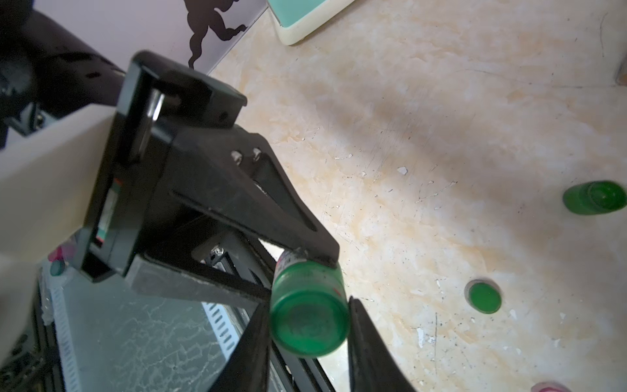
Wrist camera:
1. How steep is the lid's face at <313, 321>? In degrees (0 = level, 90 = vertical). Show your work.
Normal (right, down, forward): [0.04, 0.21, -0.98]
Up: [-0.30, -0.18, -0.94]
Result: 30 degrees
